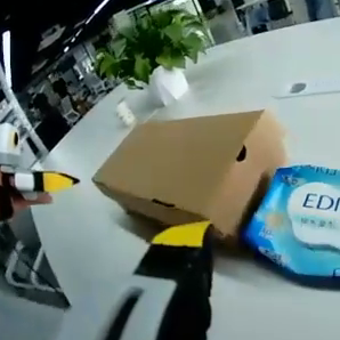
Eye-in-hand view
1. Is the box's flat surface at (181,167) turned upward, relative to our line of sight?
yep
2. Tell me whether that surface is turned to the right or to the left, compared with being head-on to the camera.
to the left
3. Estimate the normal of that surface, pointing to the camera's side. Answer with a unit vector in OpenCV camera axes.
[-0.58, -0.58, -0.57]
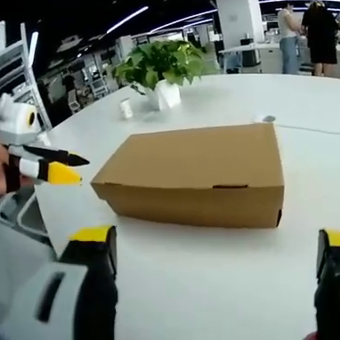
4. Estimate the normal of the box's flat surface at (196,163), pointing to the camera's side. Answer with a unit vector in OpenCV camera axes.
[-0.31, -0.76, -0.57]
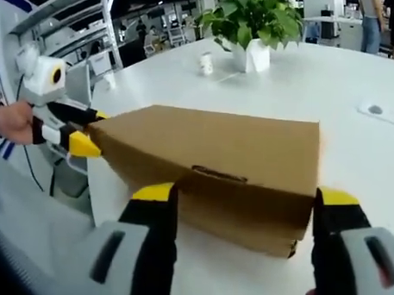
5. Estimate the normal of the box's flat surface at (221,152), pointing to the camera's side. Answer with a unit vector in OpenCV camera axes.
[-0.13, -0.87, -0.48]
